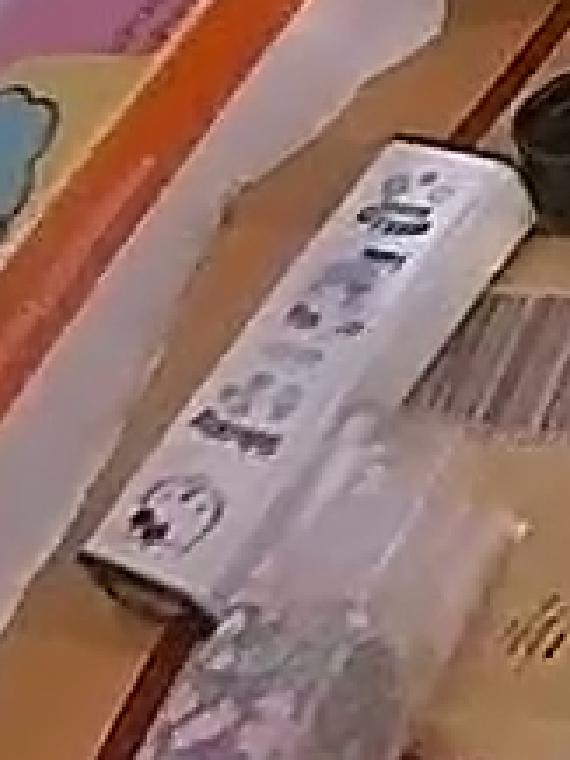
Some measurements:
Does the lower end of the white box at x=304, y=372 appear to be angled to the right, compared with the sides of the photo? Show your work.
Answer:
Ends: lower x=125, y=597; upper x=490, y=151
Result: nope
